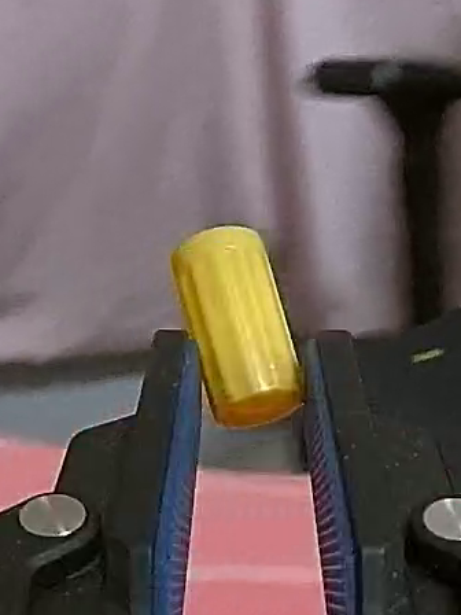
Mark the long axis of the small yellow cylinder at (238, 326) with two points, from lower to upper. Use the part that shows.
(263, 424) and (213, 228)
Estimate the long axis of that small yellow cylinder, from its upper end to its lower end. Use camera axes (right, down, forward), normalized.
[0.23, 0.89, -0.39]
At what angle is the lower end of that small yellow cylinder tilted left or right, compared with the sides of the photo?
14° right
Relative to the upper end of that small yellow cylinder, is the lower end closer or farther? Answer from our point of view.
closer
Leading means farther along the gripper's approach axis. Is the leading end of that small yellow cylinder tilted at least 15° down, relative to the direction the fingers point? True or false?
false
